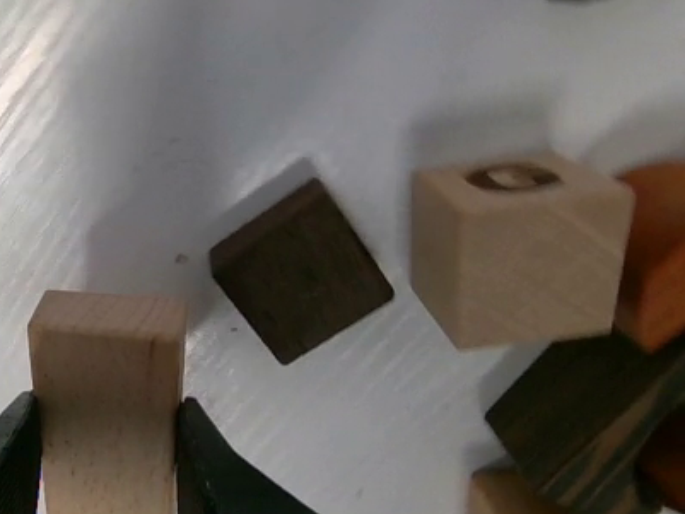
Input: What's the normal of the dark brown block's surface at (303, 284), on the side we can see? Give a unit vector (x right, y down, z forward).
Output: [0.20, 0.38, -0.90]
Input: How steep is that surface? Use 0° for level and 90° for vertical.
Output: 2 deg
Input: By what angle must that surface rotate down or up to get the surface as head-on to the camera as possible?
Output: turn it 25 deg up
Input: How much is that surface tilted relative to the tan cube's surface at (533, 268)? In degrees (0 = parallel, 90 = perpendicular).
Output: 1 deg
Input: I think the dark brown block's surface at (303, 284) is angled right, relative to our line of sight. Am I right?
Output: yes
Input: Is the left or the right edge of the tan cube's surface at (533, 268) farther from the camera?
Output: the right edge
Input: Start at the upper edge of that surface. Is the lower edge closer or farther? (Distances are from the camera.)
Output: farther
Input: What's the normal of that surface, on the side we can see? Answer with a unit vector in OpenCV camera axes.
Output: [0.20, 0.36, -0.91]
